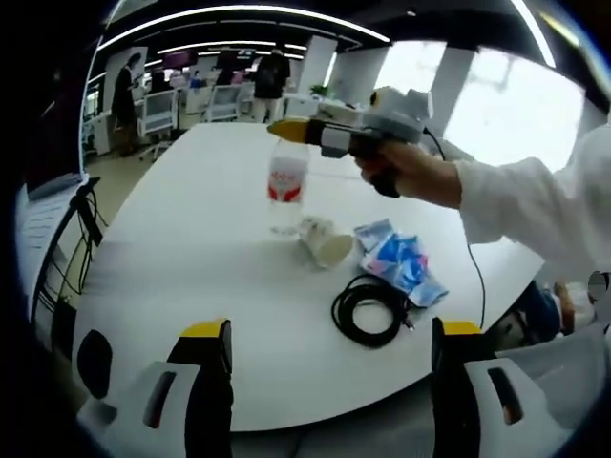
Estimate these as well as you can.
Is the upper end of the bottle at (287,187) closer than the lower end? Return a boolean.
true
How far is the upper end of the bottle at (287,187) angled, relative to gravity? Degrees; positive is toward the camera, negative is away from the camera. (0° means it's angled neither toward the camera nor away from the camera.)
-5
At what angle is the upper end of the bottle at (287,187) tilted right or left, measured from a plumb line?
5° left
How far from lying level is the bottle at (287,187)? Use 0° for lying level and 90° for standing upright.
83°
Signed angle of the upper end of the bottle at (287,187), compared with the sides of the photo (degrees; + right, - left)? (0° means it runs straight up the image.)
4
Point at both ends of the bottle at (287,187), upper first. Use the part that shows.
(291,140) and (284,233)
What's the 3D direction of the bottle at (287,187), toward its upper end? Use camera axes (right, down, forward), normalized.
(0.10, -0.81, -0.58)
